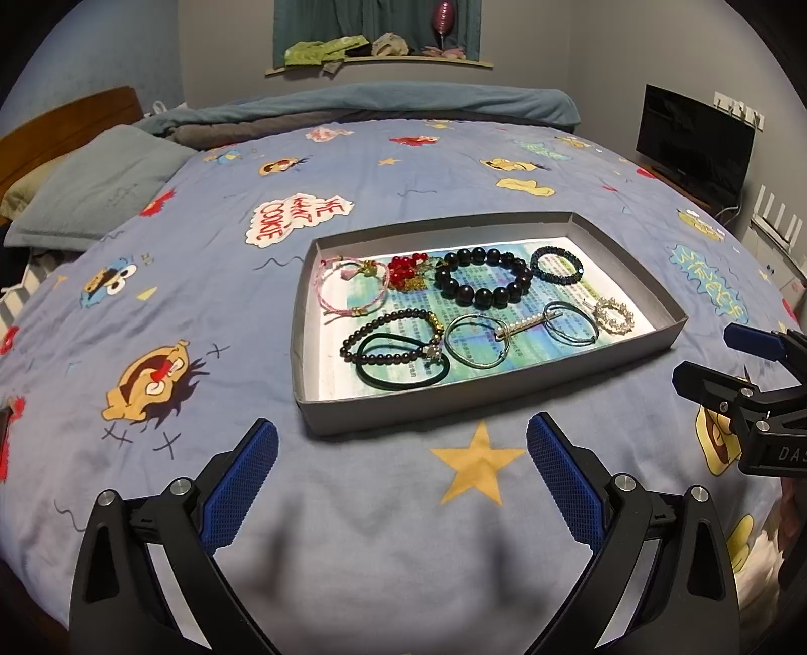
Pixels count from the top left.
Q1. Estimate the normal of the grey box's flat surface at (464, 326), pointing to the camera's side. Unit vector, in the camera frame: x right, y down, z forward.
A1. x=-0.05, y=-0.71, z=-0.70

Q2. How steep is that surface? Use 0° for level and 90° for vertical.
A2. 2 degrees

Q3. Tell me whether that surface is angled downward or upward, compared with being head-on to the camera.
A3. Upward

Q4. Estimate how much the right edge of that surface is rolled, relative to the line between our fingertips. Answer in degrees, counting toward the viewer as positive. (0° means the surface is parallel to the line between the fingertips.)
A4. 4

